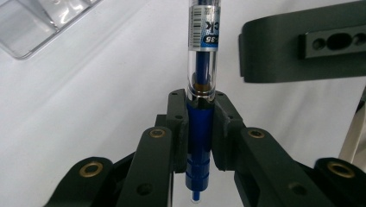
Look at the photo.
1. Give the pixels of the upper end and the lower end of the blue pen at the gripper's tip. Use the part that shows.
[204, 0] and [196, 202]
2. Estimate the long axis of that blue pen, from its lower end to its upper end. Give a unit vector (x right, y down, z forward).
(0.02, -0.98, -0.17)
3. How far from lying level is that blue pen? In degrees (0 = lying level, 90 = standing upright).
26 deg
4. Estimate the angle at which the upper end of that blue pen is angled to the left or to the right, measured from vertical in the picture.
2 deg right
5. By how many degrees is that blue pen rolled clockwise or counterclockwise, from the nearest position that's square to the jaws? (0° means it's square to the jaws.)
1 deg CW
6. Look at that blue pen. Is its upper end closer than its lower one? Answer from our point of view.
yep
